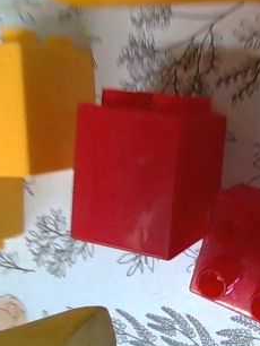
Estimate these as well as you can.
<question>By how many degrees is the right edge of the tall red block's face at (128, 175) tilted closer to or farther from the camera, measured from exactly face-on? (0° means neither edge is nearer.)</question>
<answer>32° closer to the camera.</answer>
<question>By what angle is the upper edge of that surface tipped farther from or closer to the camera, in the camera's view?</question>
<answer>9° closer to the camera.</answer>
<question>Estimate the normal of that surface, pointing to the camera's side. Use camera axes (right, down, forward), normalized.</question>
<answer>[-0.53, 0.13, -0.84]</answer>
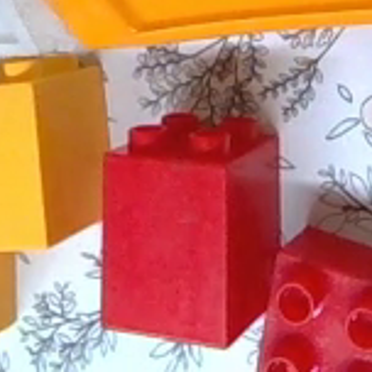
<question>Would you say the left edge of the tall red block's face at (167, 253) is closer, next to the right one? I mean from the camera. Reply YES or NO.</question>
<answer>NO</answer>
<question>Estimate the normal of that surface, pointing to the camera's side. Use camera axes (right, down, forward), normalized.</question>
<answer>[-0.43, 0.23, -0.87]</answer>
